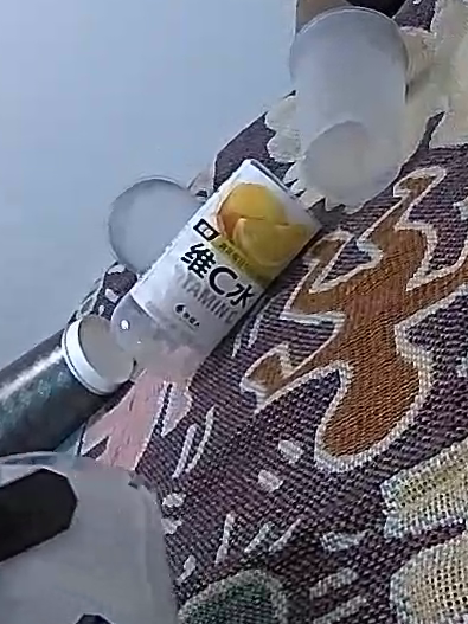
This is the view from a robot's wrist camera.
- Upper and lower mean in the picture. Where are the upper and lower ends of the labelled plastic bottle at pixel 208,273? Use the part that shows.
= 282,184 and 138,364
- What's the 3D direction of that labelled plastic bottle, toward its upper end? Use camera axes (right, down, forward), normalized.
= x=0.62, y=-0.78, z=-0.10
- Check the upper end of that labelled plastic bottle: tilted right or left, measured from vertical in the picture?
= right
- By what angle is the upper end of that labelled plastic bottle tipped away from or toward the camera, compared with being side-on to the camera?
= 5° toward
